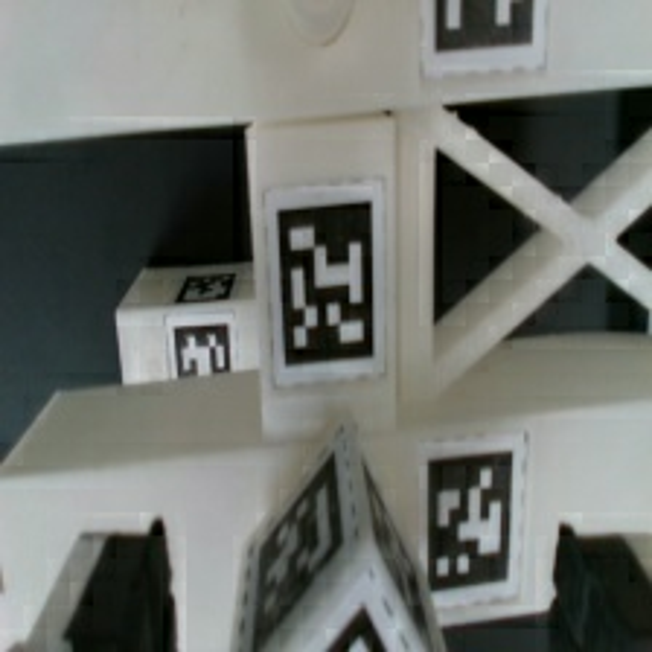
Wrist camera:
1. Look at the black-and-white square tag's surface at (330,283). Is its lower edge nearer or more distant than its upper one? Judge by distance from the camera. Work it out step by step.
Normal (right, down, forward): x=0.04, y=0.28, z=-0.96
Result: More distant
